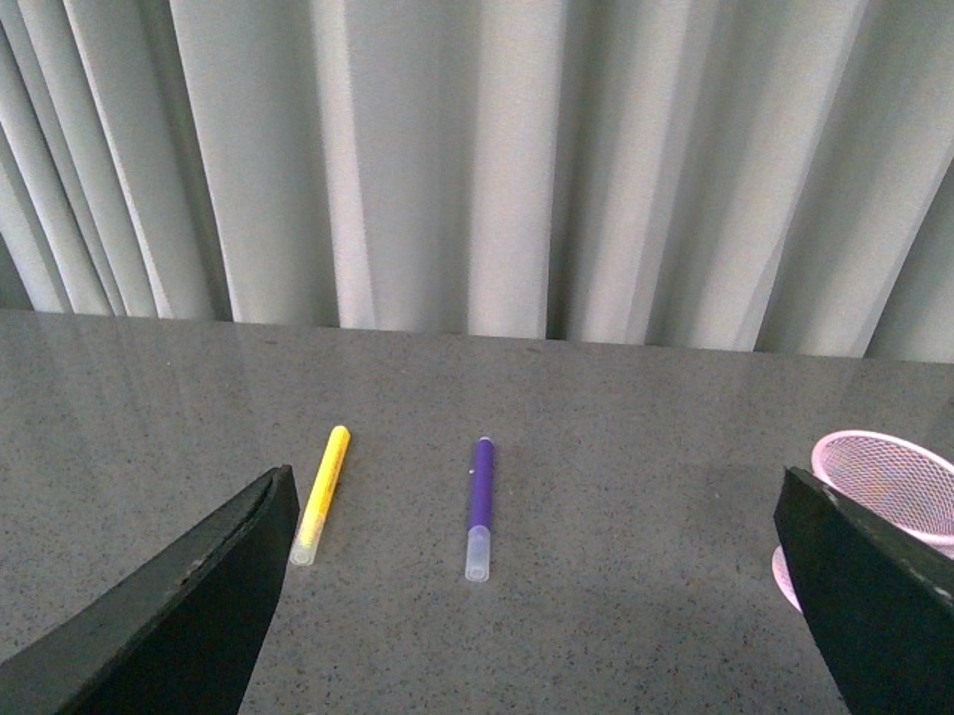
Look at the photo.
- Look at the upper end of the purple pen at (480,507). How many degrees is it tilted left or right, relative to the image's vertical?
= Right by 3°
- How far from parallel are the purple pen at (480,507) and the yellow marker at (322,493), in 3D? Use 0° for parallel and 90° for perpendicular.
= 2°
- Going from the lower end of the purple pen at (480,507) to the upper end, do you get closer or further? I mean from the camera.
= Further
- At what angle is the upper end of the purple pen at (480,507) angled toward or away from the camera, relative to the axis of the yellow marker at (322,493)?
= Toward by 1°
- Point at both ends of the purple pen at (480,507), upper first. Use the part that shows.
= (485,437) and (476,581)
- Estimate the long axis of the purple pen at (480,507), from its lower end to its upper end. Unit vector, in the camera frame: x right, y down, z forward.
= (0.05, -0.57, 0.82)
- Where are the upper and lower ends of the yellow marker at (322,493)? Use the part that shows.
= (343,426) and (299,565)
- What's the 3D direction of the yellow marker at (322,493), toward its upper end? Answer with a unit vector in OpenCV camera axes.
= (0.03, -0.56, 0.83)
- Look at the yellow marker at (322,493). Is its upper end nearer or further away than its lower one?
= Further away
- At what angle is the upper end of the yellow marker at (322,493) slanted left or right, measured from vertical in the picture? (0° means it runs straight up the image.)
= Right by 18°
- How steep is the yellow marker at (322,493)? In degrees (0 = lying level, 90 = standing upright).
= 3°
